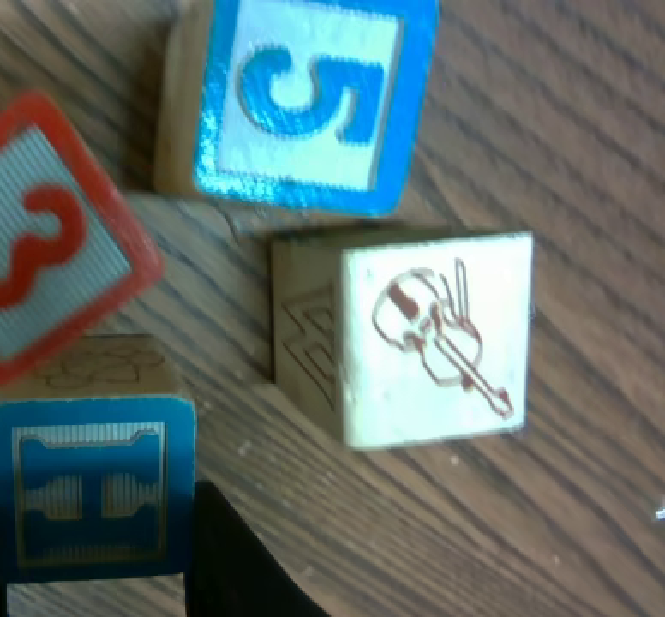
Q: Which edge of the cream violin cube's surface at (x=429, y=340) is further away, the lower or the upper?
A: the lower edge
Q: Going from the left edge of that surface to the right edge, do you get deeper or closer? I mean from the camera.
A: deeper
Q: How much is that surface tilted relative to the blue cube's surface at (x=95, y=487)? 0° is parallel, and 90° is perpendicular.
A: 3°
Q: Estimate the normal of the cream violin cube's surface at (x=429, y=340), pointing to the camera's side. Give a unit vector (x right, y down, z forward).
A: [0.45, 0.19, -0.87]
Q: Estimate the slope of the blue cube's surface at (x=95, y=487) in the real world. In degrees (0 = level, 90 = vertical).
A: 2°
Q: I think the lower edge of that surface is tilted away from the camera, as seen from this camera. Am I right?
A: yes
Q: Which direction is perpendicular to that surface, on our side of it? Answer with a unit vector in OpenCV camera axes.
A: [0.44, 0.24, -0.87]
